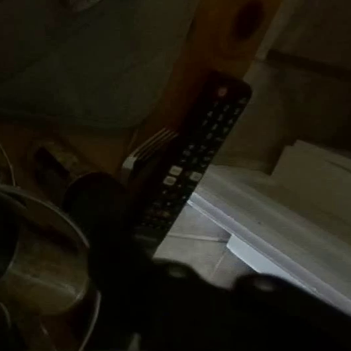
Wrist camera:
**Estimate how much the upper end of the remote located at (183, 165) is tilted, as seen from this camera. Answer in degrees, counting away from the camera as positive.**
-9

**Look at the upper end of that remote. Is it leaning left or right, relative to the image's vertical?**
Right

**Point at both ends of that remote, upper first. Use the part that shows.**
(235, 78) and (136, 244)

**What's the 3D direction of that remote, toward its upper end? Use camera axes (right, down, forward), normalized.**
[0.46, -0.87, -0.18]

